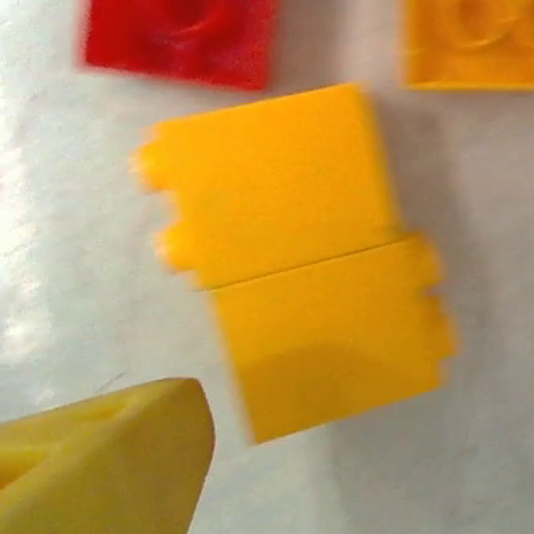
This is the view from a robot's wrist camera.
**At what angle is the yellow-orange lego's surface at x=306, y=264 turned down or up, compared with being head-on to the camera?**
11 degrees down.

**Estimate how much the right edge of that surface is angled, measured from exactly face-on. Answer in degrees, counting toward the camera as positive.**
5

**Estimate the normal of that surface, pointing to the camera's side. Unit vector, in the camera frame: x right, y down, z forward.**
(-0.14, 0.19, -0.97)

